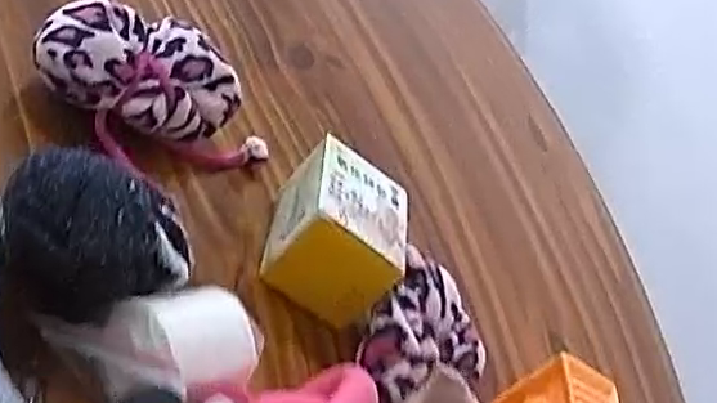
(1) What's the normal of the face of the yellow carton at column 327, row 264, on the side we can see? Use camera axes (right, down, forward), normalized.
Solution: x=-0.04, y=0.59, z=-0.80
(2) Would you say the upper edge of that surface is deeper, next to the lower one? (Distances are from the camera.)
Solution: no
